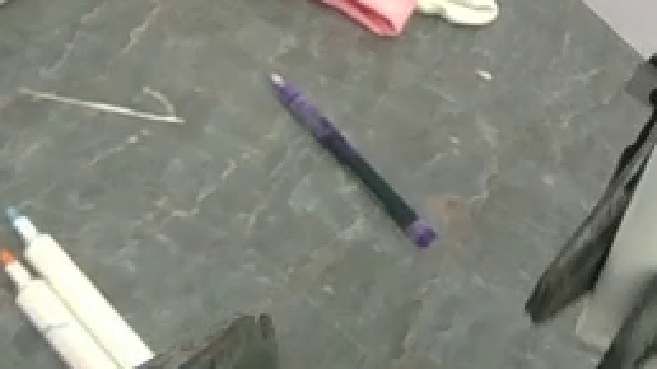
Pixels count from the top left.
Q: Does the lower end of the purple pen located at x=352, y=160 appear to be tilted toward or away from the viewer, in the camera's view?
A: toward
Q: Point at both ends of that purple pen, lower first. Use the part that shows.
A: x=432, y=242 and x=269, y=76
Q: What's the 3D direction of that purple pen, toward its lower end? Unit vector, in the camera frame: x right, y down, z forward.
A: [0.64, 0.68, -0.35]
